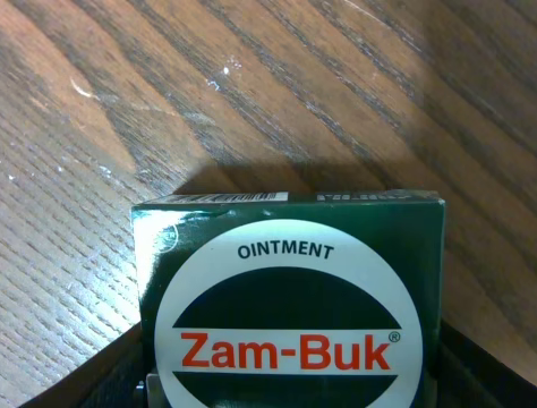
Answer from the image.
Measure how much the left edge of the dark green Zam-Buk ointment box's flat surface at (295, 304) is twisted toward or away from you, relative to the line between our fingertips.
away by 4 deg
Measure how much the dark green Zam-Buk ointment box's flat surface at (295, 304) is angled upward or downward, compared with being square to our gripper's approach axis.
up by 21 deg
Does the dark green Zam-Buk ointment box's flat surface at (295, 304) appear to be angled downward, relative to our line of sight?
yep
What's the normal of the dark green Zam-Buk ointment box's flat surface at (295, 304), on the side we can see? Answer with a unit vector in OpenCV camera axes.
x=-0.10, y=0.09, z=-0.99
